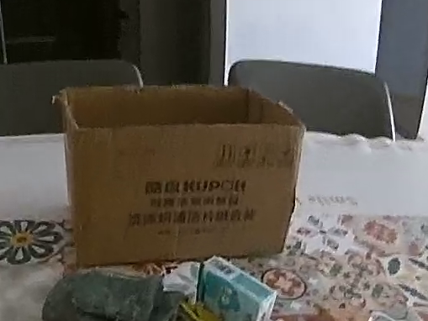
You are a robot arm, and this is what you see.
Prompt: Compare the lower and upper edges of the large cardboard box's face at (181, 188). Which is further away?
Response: The lower edge

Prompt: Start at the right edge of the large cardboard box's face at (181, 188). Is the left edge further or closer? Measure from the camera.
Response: Closer

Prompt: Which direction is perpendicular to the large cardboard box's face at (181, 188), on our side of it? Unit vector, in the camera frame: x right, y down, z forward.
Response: x=0.29, y=0.40, z=-0.87

